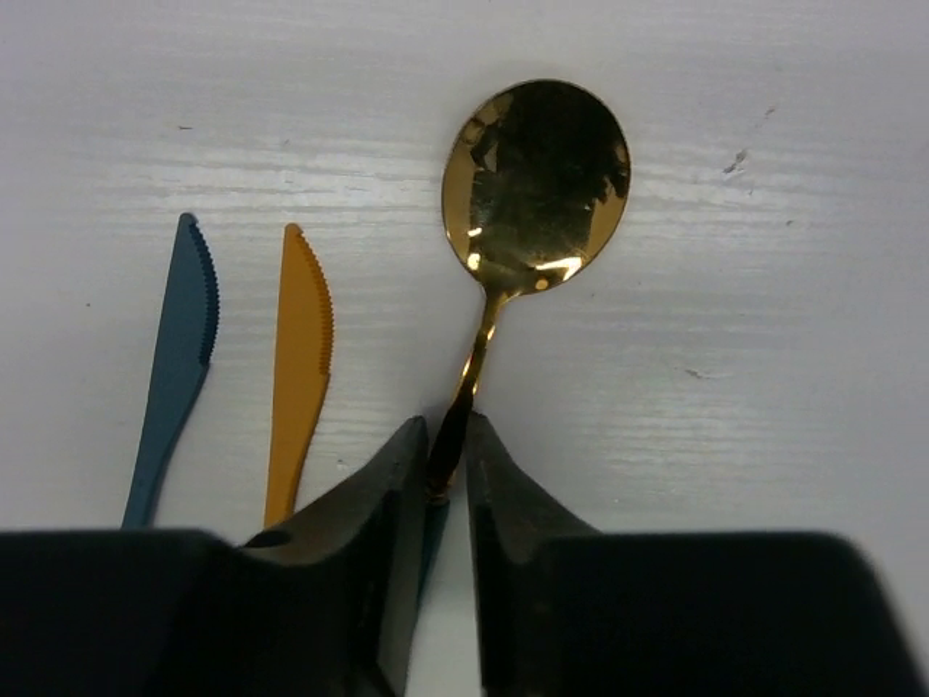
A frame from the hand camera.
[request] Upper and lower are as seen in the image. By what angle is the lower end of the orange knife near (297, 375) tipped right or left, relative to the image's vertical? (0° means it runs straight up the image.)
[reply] 6° left
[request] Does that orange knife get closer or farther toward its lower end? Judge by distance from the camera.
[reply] farther
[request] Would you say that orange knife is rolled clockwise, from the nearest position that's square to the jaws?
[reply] yep
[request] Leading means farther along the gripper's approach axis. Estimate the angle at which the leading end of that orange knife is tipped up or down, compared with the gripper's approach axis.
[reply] 56° up
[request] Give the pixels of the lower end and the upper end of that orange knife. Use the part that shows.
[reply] (282, 527) and (313, 226)
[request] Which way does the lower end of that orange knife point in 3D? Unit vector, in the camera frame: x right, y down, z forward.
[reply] (-0.18, 0.95, 0.27)
